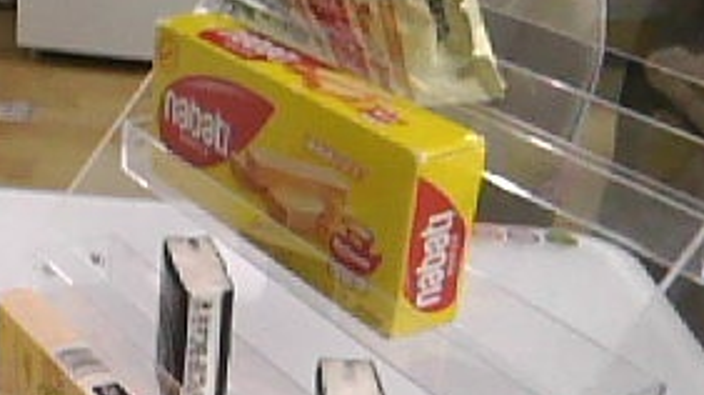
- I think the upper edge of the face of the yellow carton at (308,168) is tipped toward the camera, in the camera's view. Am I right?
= Yes.
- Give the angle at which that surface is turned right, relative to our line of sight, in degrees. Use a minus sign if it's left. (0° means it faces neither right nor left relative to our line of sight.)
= -51
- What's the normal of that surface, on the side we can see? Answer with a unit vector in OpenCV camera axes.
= x=-0.74, y=0.22, z=-0.64
